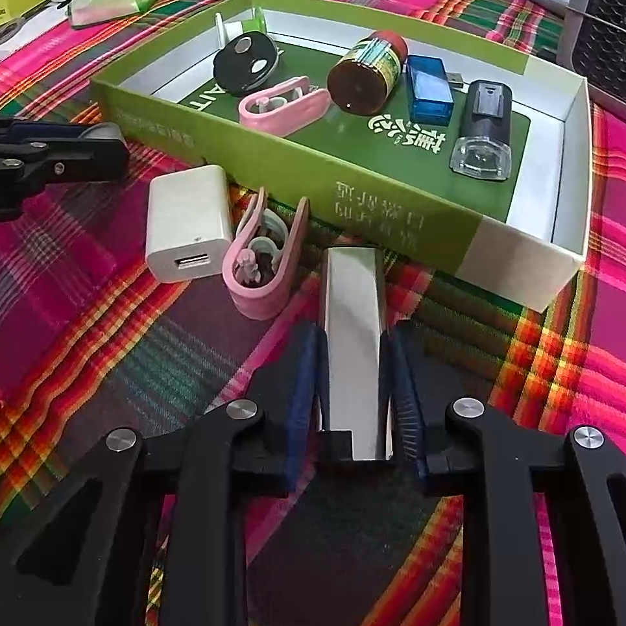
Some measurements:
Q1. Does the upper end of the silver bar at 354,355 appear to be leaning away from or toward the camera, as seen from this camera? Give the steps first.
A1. Ends: upper 352,246; lower 356,463
Axis, lower to upper (right, down, forward): [0.05, -0.82, 0.56]
Result: Away from the camera

